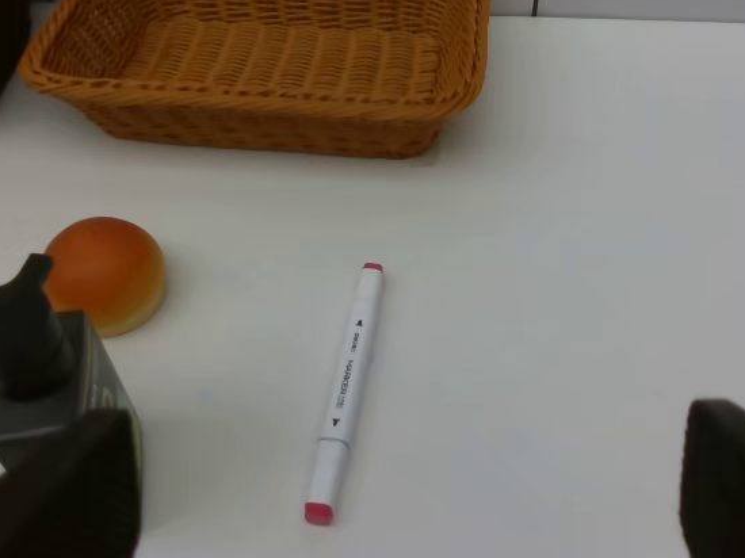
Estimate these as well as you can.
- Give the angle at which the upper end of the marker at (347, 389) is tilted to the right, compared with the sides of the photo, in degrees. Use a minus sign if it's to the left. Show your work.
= Ends: upper (374, 263); lower (318, 525)
Result: 12
